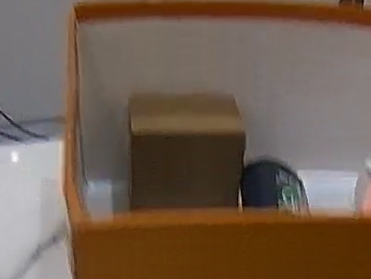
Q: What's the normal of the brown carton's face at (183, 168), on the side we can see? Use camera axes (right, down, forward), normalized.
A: [0.12, 0.46, -0.88]
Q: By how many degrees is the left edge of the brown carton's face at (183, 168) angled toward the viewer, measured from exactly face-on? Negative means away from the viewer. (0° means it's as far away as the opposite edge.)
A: 7
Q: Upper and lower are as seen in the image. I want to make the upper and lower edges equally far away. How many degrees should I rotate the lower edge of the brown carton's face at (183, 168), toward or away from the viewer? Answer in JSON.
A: {"turn": "toward", "degrees": 30}
